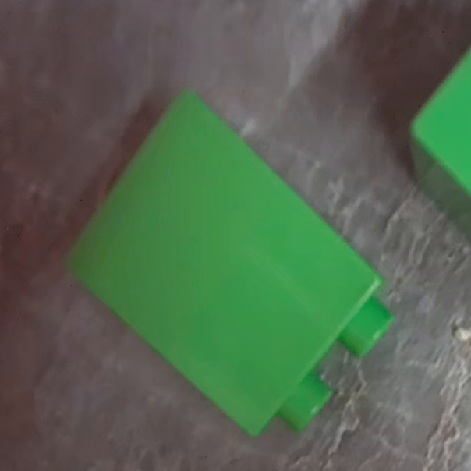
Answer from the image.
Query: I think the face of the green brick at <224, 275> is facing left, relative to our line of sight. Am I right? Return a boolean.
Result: true
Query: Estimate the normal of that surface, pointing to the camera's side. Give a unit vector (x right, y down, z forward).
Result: x=-0.35, y=-0.07, z=-0.93
